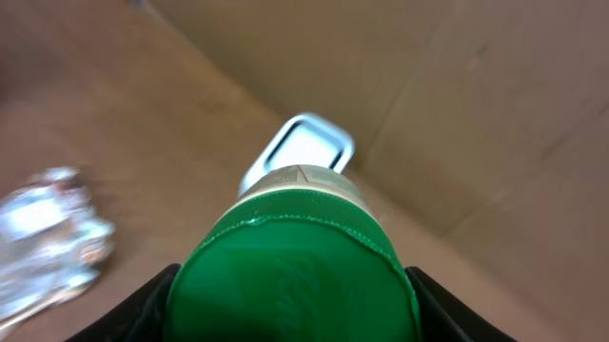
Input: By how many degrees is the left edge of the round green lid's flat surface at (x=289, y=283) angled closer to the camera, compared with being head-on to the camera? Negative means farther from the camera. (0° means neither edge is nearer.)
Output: -5
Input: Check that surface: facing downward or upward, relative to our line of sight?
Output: Down
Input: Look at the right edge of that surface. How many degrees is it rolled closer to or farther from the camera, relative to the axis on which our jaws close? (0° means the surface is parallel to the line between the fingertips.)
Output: 2 deg closer
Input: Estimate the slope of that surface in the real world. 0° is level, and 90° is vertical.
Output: 44 deg
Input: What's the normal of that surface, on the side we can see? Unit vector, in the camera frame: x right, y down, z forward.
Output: (-0.03, 0.11, -0.99)
